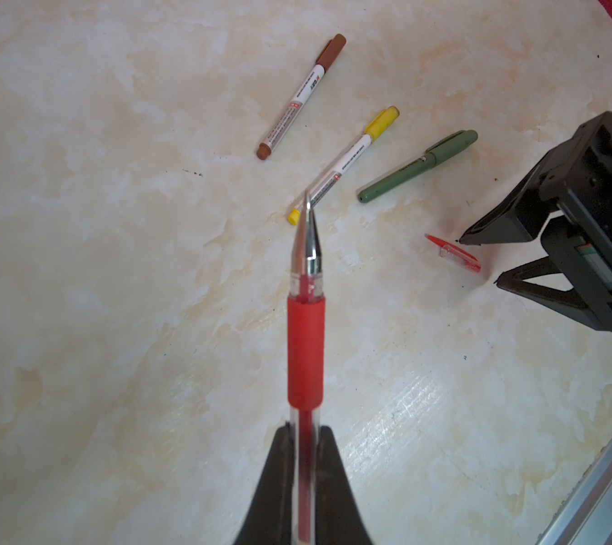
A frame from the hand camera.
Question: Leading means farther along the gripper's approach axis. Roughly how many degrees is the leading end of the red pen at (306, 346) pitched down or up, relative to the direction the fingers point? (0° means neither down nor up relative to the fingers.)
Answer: 73 degrees up

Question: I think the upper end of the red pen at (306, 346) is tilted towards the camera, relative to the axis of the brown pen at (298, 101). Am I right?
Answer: yes

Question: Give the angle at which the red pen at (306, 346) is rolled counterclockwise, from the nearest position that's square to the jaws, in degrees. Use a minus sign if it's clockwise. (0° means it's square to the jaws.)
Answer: -1

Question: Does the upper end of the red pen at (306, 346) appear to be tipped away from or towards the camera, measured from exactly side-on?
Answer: towards the camera

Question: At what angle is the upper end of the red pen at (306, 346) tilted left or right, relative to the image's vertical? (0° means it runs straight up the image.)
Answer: 1 degree right

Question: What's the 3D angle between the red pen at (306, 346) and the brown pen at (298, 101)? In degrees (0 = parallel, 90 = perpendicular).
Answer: 41 degrees

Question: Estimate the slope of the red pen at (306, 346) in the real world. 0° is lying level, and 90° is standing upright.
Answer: 24 degrees

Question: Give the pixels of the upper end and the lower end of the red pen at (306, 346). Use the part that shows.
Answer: (308, 192) and (303, 544)

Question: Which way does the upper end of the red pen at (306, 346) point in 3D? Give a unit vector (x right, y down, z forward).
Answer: (0.01, -0.98, -0.19)

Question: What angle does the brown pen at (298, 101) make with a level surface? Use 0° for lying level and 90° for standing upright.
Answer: 0 degrees

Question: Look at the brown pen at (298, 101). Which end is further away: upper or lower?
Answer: the upper end

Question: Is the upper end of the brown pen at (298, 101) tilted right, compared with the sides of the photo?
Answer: yes

